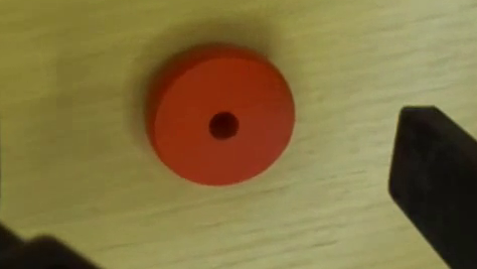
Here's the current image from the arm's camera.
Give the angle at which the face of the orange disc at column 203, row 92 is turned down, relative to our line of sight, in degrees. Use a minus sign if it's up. 23
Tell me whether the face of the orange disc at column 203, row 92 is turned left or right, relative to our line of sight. right
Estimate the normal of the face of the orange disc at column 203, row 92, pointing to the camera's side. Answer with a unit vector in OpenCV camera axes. (0.26, 0.44, -0.86)
